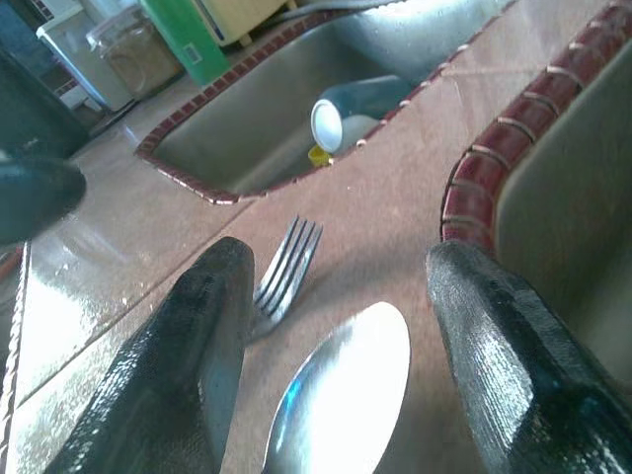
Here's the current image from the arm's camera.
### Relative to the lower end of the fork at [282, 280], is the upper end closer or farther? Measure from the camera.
Farther.

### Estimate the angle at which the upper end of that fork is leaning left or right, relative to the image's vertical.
24° right.

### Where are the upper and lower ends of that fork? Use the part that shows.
[309, 220] and [254, 343]

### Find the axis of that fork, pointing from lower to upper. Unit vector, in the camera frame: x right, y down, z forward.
(0.34, -0.80, 0.50)

